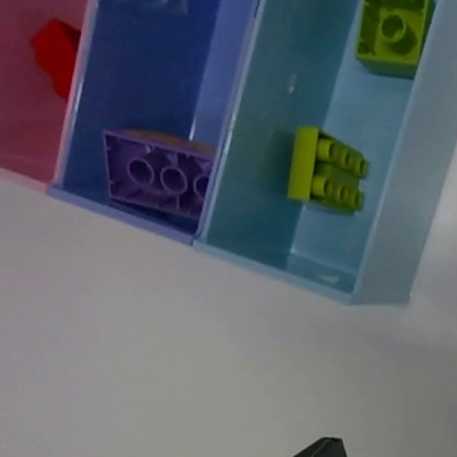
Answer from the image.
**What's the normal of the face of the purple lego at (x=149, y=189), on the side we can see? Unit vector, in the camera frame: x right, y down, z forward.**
x=-0.33, y=0.25, z=-0.91

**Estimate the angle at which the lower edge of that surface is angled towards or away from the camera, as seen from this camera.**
away by 13 degrees

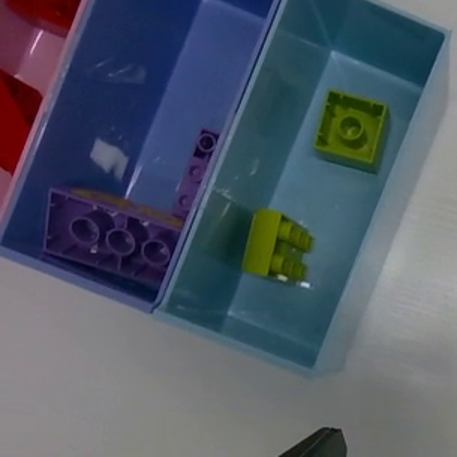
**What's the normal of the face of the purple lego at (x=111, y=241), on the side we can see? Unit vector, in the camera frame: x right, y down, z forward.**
x=-0.20, y=0.10, z=-0.97

